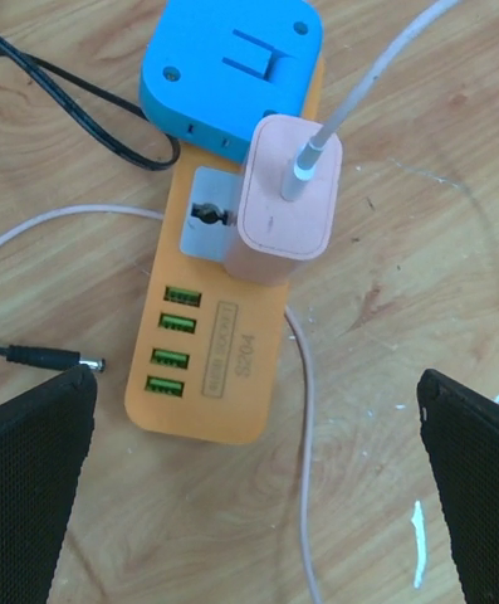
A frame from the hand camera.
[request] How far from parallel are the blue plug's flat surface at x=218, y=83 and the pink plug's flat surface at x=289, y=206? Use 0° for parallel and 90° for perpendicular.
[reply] 8 degrees
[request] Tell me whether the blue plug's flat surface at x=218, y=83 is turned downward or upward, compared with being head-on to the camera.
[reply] up
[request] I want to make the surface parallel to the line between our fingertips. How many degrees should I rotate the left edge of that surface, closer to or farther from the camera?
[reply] turn it farther from the camera by 16 degrees
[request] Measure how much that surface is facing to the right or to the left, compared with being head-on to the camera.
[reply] right by 14 degrees
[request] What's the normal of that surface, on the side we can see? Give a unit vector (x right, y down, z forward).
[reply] [0.25, -0.21, -0.94]
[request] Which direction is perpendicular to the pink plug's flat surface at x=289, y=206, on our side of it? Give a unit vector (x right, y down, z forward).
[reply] [0.15, -0.13, -0.98]
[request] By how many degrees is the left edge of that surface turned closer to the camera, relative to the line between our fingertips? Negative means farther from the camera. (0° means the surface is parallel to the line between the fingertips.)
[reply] 10
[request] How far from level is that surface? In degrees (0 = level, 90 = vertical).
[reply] 2 degrees
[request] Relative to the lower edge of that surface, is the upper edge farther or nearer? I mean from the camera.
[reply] farther
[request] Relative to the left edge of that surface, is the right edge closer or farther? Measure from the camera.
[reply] farther
